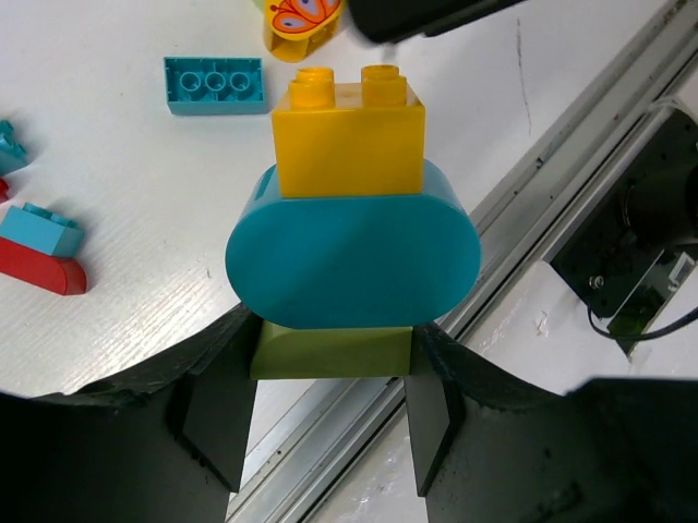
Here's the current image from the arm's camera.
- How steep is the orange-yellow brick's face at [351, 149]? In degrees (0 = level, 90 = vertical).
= 33 degrees
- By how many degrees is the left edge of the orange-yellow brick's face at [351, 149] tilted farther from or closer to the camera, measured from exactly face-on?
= 2 degrees closer to the camera
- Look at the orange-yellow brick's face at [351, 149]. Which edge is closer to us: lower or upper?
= the upper edge
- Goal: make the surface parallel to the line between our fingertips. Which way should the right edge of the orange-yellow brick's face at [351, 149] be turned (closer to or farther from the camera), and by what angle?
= turn it 2 degrees closer to the camera
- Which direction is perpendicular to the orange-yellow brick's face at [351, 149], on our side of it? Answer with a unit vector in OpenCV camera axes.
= (0.03, 0.46, -0.89)
